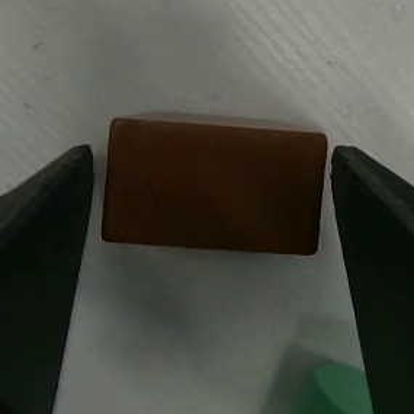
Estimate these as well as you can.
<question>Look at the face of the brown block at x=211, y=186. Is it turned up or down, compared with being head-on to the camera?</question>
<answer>down</answer>
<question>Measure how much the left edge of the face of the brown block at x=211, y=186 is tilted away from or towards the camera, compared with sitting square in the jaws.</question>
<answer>towards the camera by 1 degree</answer>
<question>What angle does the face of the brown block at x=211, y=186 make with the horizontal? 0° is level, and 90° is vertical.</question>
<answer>1 degree</answer>
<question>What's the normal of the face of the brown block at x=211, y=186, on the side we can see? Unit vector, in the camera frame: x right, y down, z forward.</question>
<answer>[-0.01, 0.27, -0.96]</answer>
